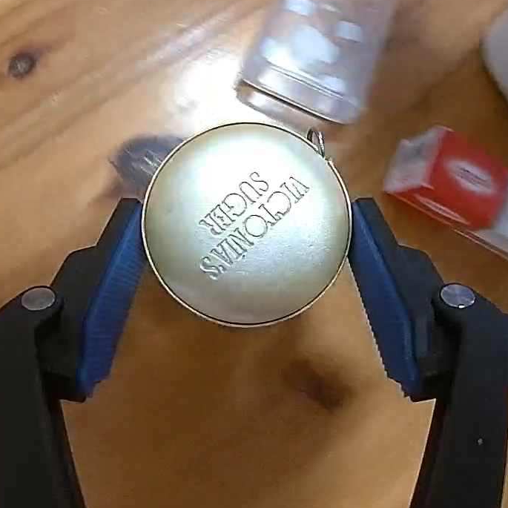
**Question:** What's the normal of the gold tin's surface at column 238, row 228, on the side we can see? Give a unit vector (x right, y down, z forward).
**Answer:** (0.05, -0.04, -1.00)

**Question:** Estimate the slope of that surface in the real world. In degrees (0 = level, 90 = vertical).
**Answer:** 7°

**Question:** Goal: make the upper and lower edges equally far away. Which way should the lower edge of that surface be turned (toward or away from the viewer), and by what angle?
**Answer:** turn it away from the viewer by 6°

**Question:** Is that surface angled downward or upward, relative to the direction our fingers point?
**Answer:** upward

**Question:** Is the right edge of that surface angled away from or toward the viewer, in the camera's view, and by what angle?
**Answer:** away from the viewer by 1°

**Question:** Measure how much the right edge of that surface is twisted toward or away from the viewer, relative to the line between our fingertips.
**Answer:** away from the viewer by 1°

